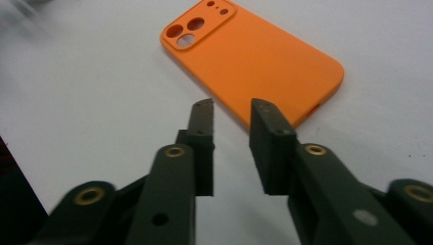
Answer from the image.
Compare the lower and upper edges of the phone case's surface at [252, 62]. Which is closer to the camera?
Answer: Lower
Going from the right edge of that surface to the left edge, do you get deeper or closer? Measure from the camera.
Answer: Deeper
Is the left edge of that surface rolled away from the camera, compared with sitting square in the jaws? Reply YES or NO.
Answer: YES
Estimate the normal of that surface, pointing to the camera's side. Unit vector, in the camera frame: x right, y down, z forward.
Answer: [-0.25, -0.44, -0.86]
